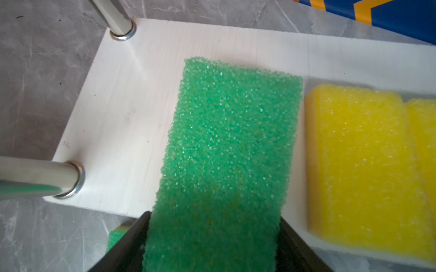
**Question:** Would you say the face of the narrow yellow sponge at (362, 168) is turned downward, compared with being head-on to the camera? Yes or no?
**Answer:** No.

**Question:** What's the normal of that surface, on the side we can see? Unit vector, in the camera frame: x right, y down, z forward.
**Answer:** (-0.02, -0.27, -0.96)

